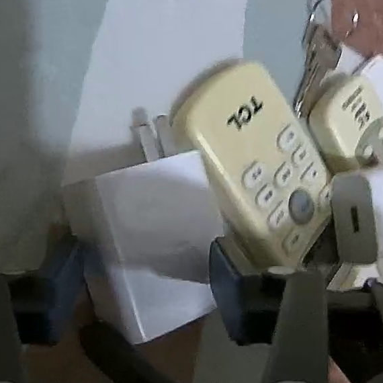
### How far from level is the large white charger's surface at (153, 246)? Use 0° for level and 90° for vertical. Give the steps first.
Normal (right, down, forward): x=0.51, y=-0.09, z=-0.85
Up: x=0.56, y=-0.10, z=-0.82
Result: 4 degrees

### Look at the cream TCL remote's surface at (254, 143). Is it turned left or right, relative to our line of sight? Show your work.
Normal (right, down, forward): x=0.54, y=-0.10, z=-0.83
Result: Right

